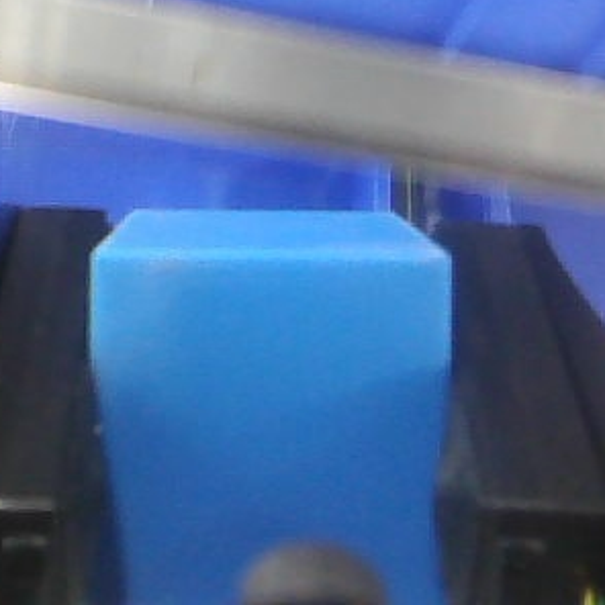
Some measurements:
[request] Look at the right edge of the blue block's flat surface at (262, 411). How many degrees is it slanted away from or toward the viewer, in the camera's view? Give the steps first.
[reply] Normal (right, down, forward): x=0.12, y=0.34, z=-0.93
Result: Away from the viewer by 5 degrees.
